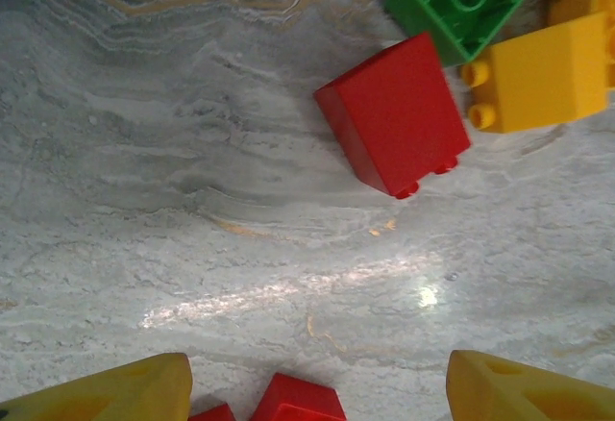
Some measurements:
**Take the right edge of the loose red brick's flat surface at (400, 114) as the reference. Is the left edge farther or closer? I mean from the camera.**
closer

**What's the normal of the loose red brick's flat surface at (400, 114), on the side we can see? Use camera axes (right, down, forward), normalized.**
[0.19, 0.23, -0.95]

